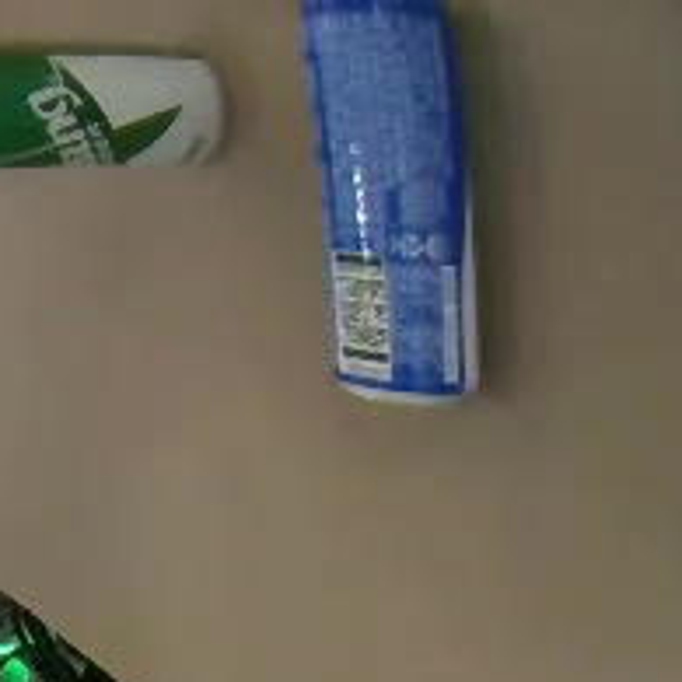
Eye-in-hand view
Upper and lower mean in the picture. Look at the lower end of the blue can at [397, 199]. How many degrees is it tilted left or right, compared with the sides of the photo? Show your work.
Ends: lower [408, 400]; upper [372, 0]
Result: 5 degrees right
